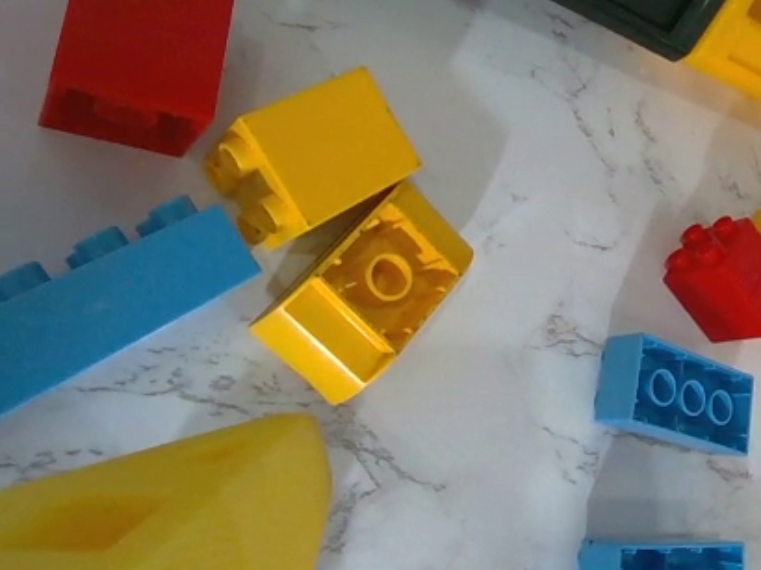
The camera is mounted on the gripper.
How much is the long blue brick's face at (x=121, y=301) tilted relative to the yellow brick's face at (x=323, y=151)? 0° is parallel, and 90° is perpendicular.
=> 1°.
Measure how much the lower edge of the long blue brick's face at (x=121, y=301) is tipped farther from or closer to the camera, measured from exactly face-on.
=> Closer by 8°.
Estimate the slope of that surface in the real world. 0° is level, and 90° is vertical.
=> 1°.
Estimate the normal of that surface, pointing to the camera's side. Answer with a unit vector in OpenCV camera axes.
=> x=0.41, y=-0.15, z=-0.90
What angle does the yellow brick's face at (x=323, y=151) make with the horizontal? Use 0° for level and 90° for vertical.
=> 1°.
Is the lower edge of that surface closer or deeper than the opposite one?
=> Closer.
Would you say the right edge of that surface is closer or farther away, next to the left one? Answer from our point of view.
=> Farther away.
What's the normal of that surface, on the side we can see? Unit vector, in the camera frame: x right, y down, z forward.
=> x=0.41, y=-0.13, z=-0.90
